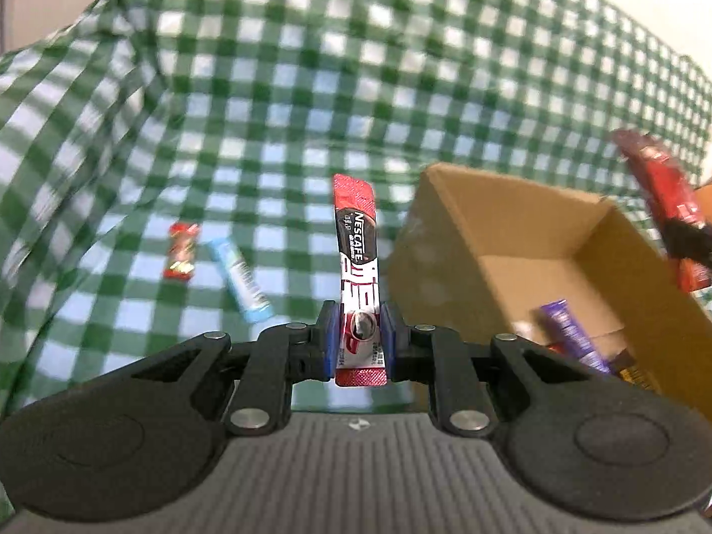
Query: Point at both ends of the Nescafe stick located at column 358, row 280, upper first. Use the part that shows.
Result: column 353, row 173 and column 364, row 387
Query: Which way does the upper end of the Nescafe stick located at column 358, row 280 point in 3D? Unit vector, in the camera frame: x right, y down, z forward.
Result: (-0.04, -0.91, 0.42)
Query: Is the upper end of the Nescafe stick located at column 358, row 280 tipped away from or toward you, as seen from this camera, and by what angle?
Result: 25 deg away
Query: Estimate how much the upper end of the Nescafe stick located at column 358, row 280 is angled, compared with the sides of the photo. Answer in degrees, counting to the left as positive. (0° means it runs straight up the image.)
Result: 3
